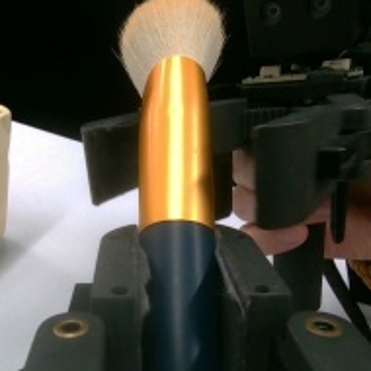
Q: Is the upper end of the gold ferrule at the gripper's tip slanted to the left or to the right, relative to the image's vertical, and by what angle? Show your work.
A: Ends: upper [172, 57]; lower [182, 229]
Result: to the left by 3 deg
